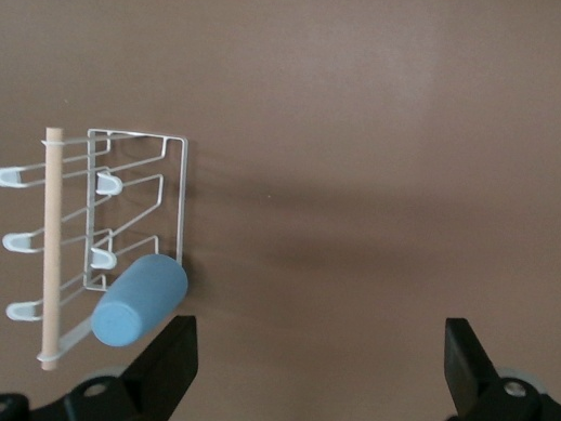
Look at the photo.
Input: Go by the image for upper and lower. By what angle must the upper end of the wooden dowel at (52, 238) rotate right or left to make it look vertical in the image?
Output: Turn it 1° left.
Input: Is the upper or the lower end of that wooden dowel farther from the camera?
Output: The lower end.
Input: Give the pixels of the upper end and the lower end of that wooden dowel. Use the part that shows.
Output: (54, 127) and (49, 357)
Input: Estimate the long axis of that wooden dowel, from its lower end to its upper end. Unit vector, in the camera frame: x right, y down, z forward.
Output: x=0.09, y=-0.96, z=-0.26
